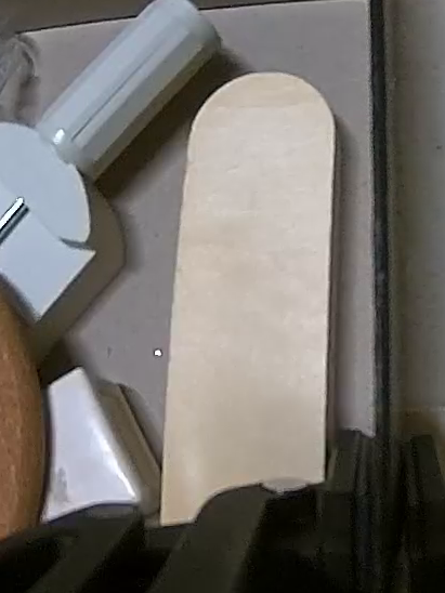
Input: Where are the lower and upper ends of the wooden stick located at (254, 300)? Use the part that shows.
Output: (247, 528) and (268, 72)
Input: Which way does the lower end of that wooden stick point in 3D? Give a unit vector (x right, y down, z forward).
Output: x=-0.06, y=0.97, z=-0.25
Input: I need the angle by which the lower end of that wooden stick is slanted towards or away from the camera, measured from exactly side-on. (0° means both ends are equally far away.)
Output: 15° towards
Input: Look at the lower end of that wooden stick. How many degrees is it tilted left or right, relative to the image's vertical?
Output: 3° left
